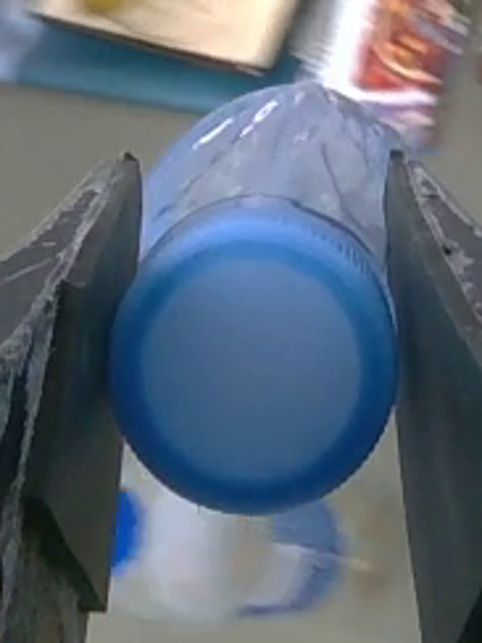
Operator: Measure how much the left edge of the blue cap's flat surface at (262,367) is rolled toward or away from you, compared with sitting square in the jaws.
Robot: 2 degrees away
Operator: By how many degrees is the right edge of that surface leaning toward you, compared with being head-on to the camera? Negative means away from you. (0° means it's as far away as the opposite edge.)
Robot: 4
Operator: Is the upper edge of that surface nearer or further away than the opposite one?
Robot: nearer
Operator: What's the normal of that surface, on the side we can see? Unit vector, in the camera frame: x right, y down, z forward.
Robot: (-0.08, 0.24, -0.97)
